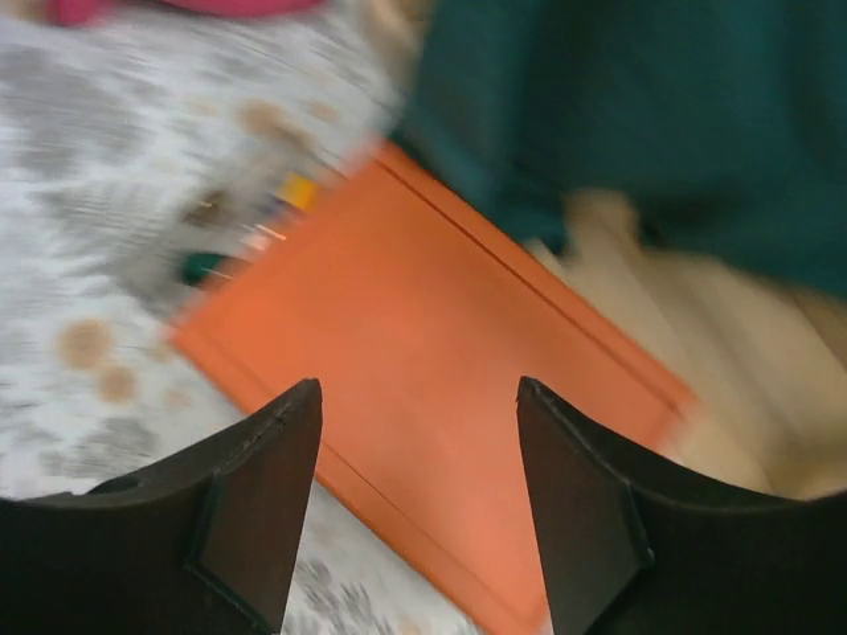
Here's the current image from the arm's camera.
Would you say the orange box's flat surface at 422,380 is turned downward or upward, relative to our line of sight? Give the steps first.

Normal (right, down, forward): (0.13, -0.29, -0.95)
Result: Upward

